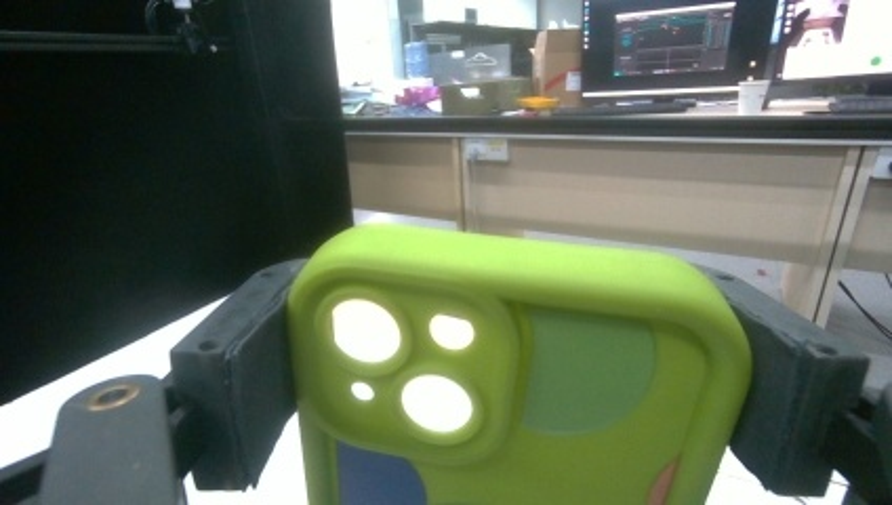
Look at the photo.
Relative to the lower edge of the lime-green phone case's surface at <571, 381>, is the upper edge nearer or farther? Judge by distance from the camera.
Nearer.
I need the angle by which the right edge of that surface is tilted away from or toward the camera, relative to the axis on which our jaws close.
Toward by 8 degrees.
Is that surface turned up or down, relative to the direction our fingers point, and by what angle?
Up by 1 degree.
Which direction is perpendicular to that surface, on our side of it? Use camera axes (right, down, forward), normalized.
[-0.13, 0.29, -0.95]
